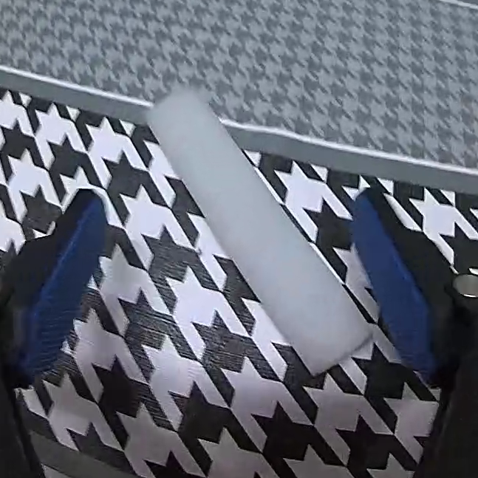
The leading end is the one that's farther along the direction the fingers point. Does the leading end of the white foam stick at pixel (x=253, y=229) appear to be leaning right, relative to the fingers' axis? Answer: no
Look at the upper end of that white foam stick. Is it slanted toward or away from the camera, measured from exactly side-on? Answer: away from the camera
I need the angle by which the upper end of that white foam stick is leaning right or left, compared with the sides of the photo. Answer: left by 34°
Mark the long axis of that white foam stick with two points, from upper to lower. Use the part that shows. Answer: (x=166, y=95) and (x=344, y=359)
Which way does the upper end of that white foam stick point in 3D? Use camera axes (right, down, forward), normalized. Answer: x=-0.51, y=-0.80, z=0.31
